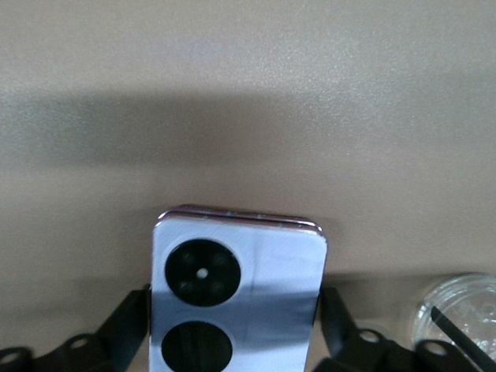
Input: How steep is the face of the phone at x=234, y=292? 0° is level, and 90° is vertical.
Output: 4 degrees
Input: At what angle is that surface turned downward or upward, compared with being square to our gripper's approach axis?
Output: down by 4 degrees
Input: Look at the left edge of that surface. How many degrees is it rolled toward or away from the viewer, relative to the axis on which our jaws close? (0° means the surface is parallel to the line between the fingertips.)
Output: toward by 2 degrees
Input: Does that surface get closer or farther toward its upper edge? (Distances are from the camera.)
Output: closer
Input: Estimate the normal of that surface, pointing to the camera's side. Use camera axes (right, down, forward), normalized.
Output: (0.02, 0.20, -0.98)
